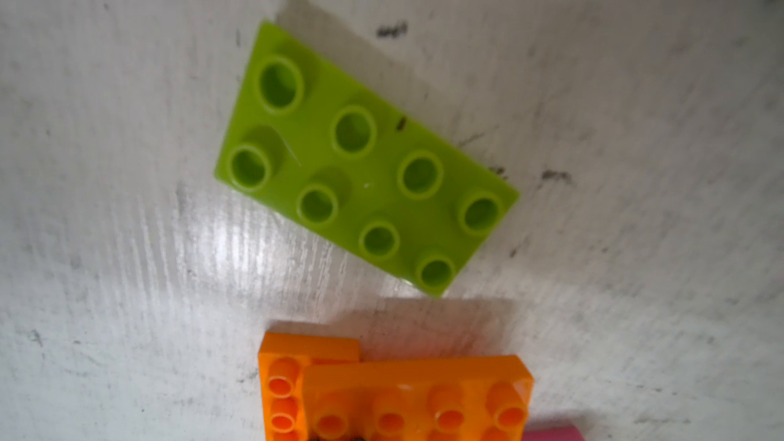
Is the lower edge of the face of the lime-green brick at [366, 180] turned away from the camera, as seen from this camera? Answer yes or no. yes
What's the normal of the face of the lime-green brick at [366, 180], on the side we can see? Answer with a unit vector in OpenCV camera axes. x=0.12, y=0.29, z=-0.95
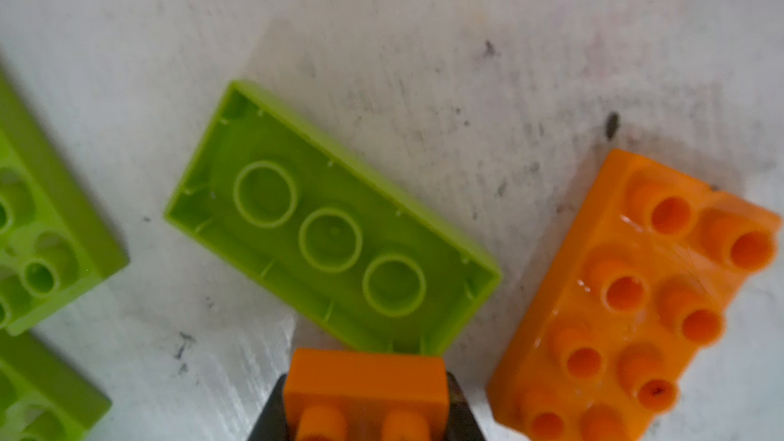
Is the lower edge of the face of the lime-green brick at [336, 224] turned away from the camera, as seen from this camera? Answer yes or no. yes
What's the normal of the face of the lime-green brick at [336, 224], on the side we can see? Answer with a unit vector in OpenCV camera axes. x=-0.05, y=0.31, z=-0.95
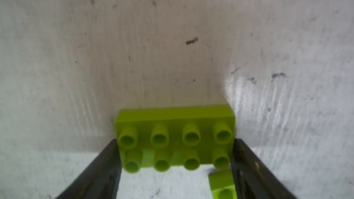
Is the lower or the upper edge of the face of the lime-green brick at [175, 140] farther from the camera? lower
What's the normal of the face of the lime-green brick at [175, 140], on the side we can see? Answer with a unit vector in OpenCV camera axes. x=0.02, y=0.47, z=-0.88
